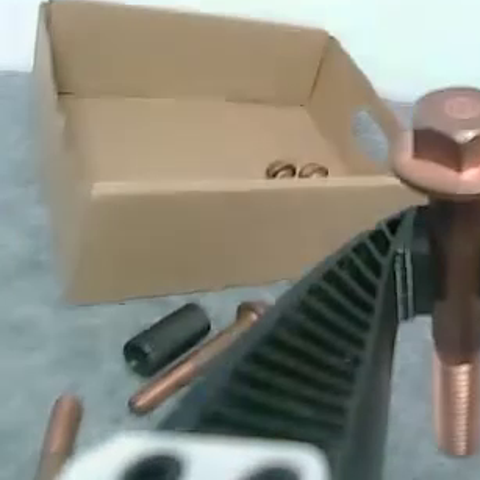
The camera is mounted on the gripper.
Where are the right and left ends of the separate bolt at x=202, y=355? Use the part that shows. x=266, y=303 and x=133, y=413
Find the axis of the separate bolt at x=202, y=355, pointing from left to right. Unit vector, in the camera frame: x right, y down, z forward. (0.66, -0.47, 0.59)
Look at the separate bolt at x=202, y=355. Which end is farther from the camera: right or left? right
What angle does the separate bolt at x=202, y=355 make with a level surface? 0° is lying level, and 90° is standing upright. 6 deg
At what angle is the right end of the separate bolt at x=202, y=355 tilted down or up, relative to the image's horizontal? 40 deg up
